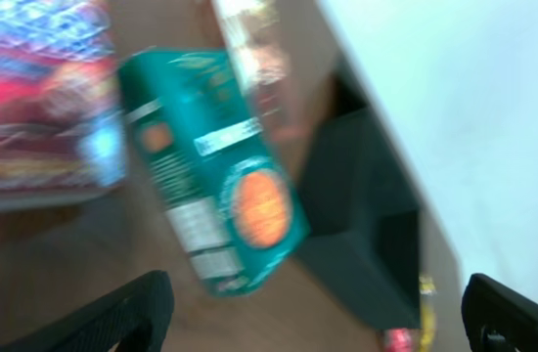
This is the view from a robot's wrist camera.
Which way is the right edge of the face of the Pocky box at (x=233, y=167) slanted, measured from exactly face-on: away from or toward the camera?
away from the camera

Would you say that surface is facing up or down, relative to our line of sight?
up

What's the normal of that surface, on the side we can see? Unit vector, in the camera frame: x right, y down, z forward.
x=0.76, y=-0.22, z=-0.61

